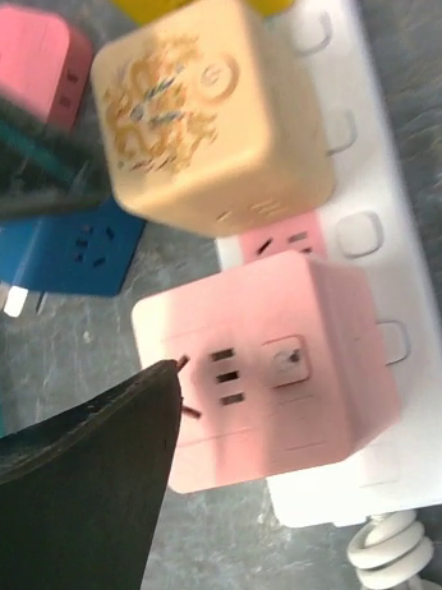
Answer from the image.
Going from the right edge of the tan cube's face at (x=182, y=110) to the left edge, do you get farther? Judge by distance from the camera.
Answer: Yes.
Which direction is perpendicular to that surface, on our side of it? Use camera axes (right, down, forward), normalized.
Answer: x=-0.47, y=-0.06, z=-0.88
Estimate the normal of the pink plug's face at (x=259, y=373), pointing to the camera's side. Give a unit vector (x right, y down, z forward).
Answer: x=-0.44, y=-0.04, z=-0.90
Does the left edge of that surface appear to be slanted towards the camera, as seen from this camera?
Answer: No.
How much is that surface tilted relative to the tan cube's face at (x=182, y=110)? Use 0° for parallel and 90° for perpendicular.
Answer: 2 deg.
